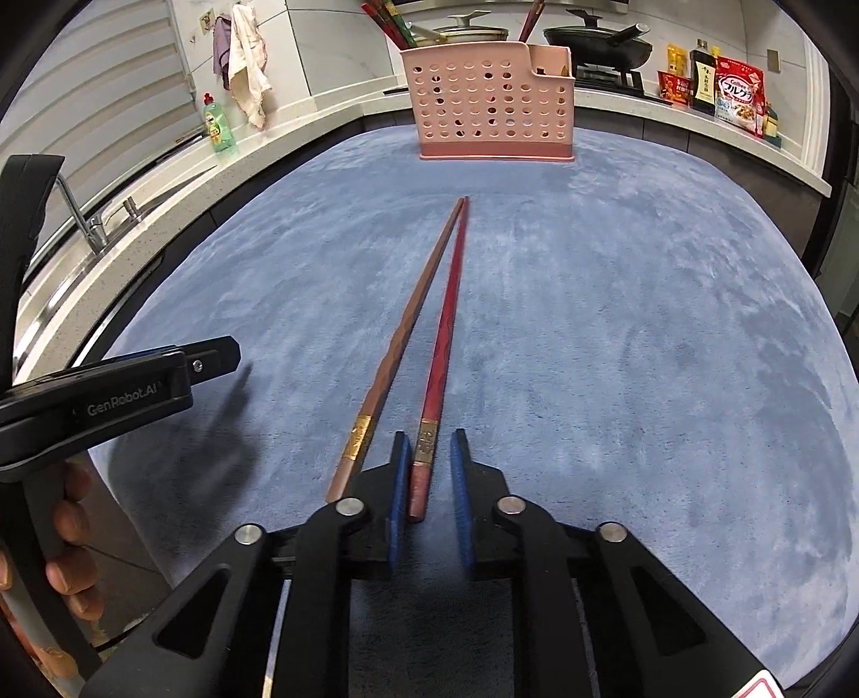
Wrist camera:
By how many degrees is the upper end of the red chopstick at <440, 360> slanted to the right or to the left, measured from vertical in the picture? 9 degrees right
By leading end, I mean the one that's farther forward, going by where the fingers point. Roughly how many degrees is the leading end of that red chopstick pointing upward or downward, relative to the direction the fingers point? 38 degrees up
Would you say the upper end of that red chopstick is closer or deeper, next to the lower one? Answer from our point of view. deeper
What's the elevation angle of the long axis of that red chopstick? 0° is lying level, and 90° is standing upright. 0 degrees
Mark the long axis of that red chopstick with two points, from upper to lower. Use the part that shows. <466, 197> and <413, 522>
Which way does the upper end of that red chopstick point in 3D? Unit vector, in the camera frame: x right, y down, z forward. [0.15, -0.76, 0.63]
